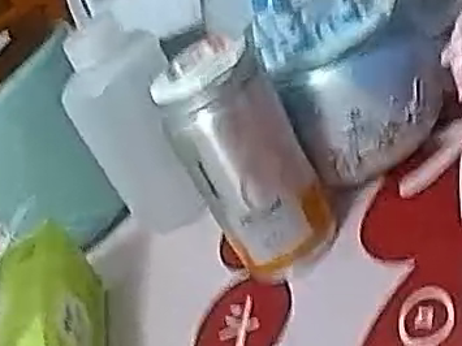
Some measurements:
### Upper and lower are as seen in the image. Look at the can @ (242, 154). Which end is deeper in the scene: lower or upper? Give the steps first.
Ends: upper (190, 45); lower (299, 262)
Axis, lower to upper (right, down, forward): [-0.47, -0.79, -0.38]
Result: The lower end

